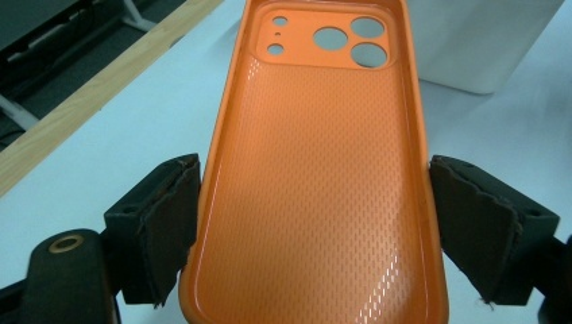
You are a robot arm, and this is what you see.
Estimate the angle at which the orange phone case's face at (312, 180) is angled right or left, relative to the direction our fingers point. 2° left.
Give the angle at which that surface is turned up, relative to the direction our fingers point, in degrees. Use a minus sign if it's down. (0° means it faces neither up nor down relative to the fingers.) 43
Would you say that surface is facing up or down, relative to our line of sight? Up.
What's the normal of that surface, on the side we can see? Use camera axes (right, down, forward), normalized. (-0.03, -0.44, -0.90)
